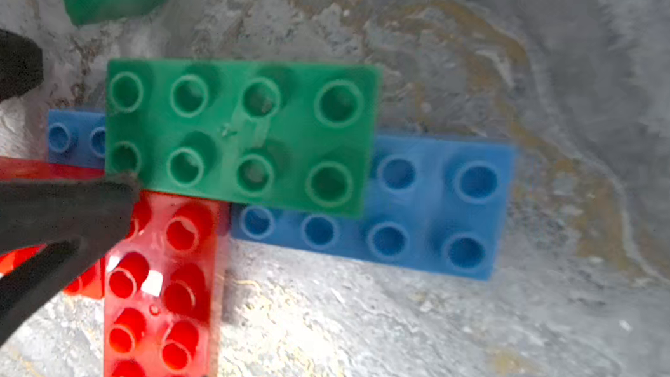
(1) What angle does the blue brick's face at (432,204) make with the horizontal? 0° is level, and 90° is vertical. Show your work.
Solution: Normal (right, down, forward): (0.09, 0.18, -0.98)
Up: (0.06, 0.22, -0.97)
Result: 3 degrees
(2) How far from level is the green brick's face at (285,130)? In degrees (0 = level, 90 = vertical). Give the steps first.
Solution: Normal (right, down, forward): (-0.01, 0.15, -0.99)
Up: (0.06, 0.22, -0.97)
Result: 6 degrees
